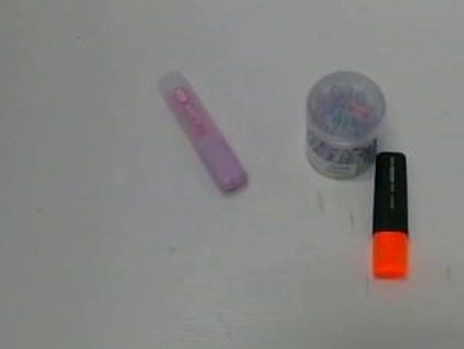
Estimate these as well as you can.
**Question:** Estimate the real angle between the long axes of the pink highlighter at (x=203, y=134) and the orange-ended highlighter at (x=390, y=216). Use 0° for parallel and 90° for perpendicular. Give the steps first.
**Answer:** Ends: lower (x=238, y=189); upper (x=166, y=75)
Axis, upper to lower (right, down, forward): [0.46, 0.71, -0.53]
Other ends: upper (x=390, y=152); lower (x=390, y=278)
Other axis, lower to upper: [0.09, -0.84, 0.54]
Result: 32°

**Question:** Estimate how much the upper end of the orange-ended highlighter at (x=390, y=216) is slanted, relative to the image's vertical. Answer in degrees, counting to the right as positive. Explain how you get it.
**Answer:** Ends: upper (x=390, y=152); lower (x=390, y=278)
Result: 0

